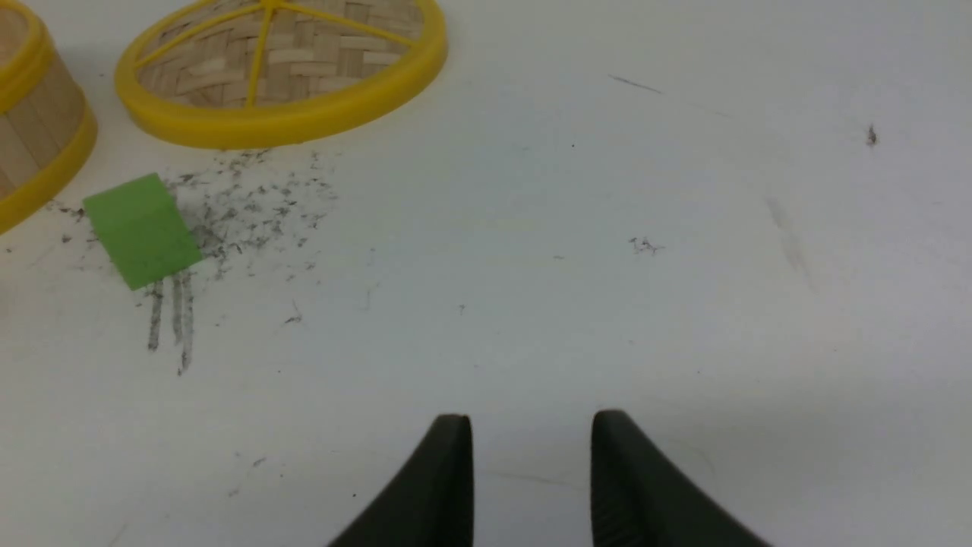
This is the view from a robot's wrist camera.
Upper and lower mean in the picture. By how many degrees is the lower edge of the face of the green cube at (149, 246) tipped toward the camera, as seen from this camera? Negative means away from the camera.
-25

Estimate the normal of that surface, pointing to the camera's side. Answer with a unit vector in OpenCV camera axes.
x=0.49, y=0.45, z=-0.75

